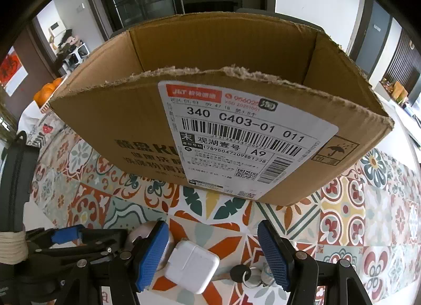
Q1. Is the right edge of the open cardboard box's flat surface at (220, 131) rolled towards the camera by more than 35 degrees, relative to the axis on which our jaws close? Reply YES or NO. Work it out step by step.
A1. Normal (right, down, forward): [-0.24, 0.84, -0.48]
Line between the fingertips: [1.00, 0.00, -0.01]
Result: NO

